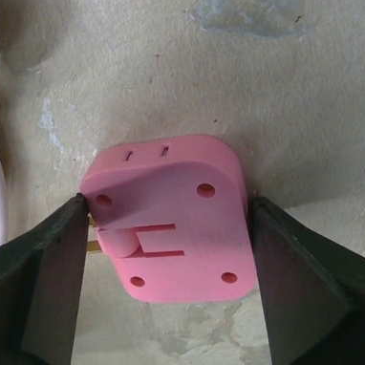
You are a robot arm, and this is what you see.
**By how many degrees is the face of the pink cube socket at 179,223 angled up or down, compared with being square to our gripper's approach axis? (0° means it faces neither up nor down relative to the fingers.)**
17° up

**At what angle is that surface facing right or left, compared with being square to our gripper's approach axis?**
9° left

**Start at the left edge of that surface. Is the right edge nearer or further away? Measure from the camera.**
Nearer

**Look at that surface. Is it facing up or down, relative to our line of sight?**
Down

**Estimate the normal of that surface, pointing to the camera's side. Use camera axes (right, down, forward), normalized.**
x=-0.13, y=0.57, z=-0.81

